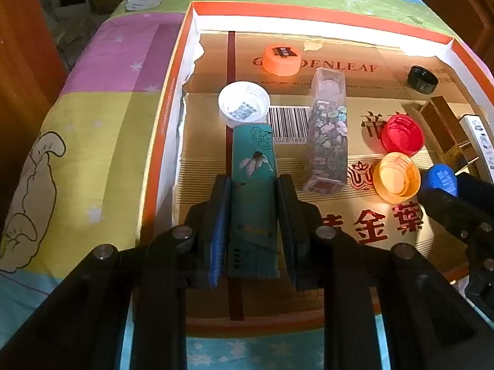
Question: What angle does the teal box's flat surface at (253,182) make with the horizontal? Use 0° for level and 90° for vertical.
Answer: 9 degrees

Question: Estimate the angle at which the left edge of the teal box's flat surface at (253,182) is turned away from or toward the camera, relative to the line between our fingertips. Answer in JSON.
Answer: {"direction": "away", "degrees": 4}

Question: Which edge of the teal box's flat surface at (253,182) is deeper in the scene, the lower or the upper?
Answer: The upper edge

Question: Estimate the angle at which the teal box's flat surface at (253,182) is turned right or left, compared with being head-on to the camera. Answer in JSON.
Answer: {"direction": "left", "degrees": 3}

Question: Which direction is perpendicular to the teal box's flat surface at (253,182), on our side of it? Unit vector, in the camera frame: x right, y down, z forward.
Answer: [-0.07, -0.47, -0.88]

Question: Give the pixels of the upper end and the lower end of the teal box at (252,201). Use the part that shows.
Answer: (254,123) and (250,278)

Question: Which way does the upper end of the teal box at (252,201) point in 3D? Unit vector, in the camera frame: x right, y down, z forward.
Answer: [0.03, -0.90, 0.43]

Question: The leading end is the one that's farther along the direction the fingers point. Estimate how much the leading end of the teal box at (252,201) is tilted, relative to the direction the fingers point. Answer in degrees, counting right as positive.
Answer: 1

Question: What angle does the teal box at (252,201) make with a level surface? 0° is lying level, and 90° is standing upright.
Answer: 1 degree

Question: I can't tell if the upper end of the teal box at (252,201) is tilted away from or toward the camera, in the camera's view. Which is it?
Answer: Away

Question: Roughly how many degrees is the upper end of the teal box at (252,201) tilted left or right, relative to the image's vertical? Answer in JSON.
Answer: {"direction": "right", "degrees": 1}

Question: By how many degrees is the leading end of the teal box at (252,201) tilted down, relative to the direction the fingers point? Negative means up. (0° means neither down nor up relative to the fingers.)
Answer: -34

